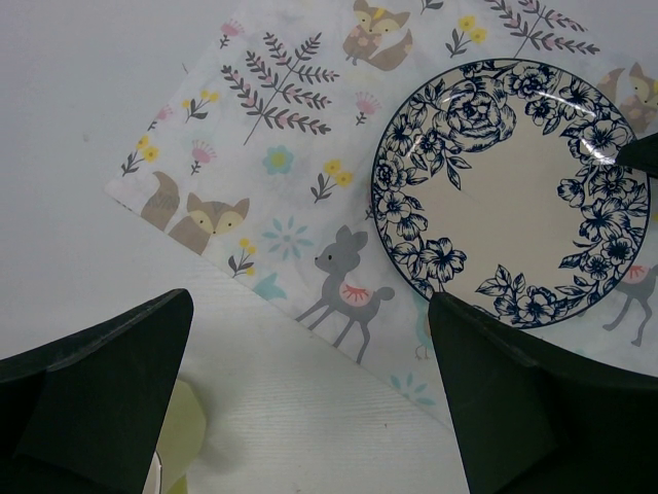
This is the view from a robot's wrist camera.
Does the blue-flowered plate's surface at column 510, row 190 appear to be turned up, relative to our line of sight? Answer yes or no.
yes
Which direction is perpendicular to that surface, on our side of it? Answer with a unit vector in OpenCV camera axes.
x=-0.04, y=-0.10, z=-0.99
